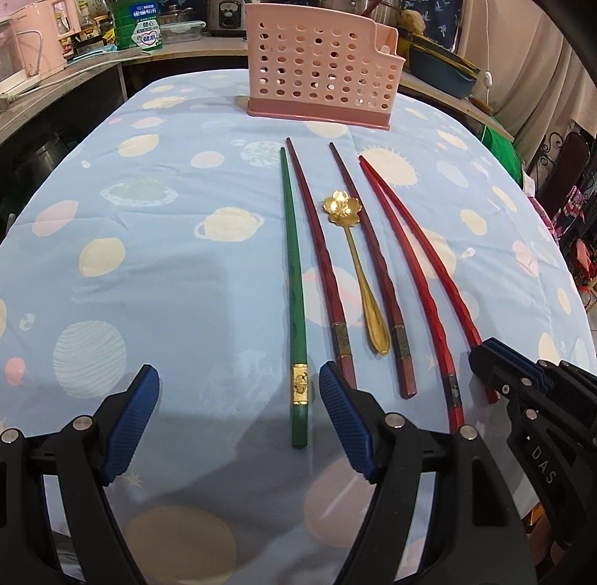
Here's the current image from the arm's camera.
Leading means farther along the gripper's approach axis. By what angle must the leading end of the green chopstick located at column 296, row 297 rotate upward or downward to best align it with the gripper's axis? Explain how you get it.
Ends: upper column 282, row 147; lower column 298, row 448
Axis, lower to upper (right, down, forward): (-0.05, -0.85, 0.52)
Fingers: (-0.22, -0.27, 0.94)
Result: Turn it 43° downward.
